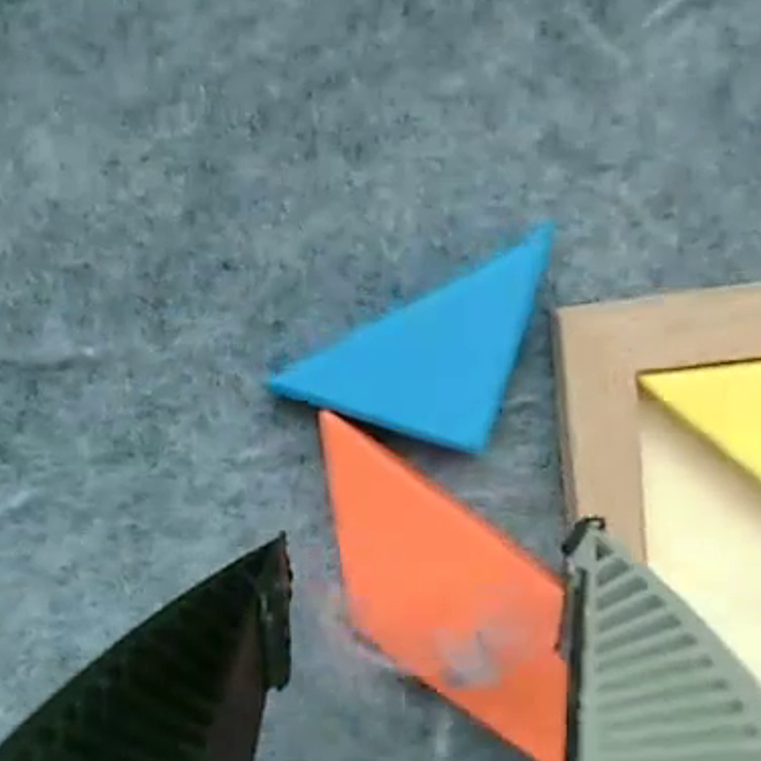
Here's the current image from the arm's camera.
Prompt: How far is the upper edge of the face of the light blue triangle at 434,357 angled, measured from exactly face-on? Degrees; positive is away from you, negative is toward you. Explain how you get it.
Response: Normal (right, down, forward): (-0.01, 0.08, -1.00)
Result: -3

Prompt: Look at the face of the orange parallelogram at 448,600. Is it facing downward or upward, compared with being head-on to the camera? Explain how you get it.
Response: Normal (right, down, forward): (0.00, 0.14, -0.99)
Result: Down.

